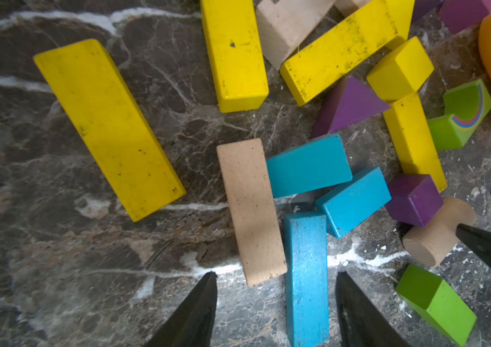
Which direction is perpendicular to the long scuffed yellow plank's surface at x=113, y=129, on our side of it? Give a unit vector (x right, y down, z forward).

[0.15, 0.01, -0.99]

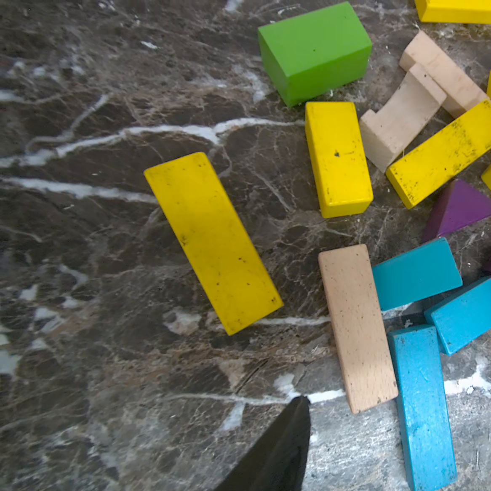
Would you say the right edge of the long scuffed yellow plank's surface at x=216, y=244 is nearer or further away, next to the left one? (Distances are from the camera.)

nearer

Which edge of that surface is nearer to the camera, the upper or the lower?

lower

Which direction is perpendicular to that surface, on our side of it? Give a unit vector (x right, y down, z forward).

[-0.16, -0.16, -0.97]

